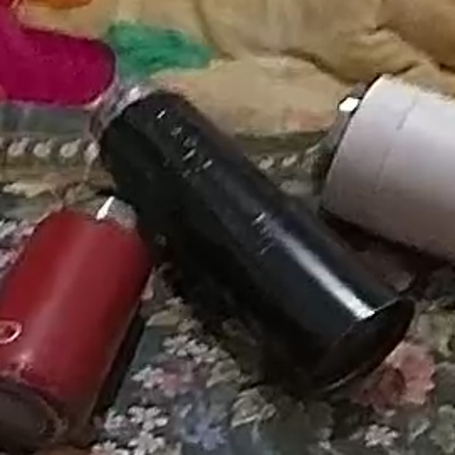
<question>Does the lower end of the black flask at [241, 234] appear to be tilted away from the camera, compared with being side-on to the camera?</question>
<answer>No.</answer>
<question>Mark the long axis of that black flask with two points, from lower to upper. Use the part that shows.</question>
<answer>[376, 367] and [109, 95]</answer>
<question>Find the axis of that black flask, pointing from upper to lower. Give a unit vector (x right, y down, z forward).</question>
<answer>(0.58, 0.63, -0.52)</answer>
